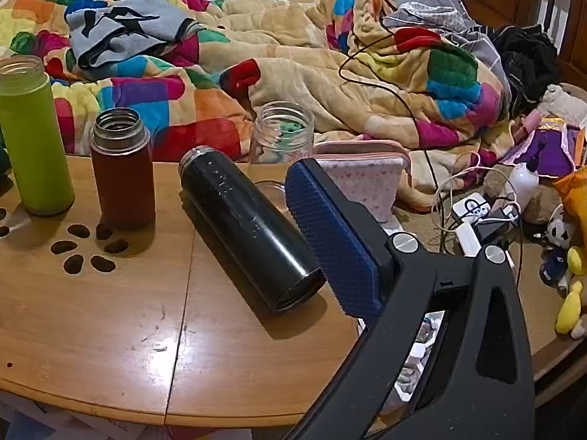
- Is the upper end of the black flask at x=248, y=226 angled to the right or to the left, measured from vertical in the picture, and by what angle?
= To the left by 38°.
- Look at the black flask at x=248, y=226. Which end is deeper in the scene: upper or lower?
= The upper end.
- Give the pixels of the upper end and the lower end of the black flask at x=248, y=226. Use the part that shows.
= x=189, y=151 and x=306, y=300
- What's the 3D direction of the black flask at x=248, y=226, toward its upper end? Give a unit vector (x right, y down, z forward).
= [-0.61, -0.65, 0.46]
